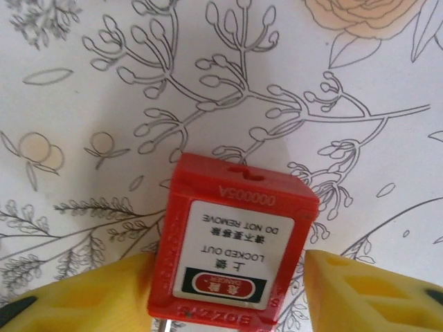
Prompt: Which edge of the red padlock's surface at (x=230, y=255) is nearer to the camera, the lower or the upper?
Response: upper

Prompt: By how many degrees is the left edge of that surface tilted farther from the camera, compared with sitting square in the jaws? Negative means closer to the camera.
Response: -1

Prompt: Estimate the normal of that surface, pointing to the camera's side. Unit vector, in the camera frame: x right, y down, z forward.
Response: x=0.01, y=0.30, z=-0.95

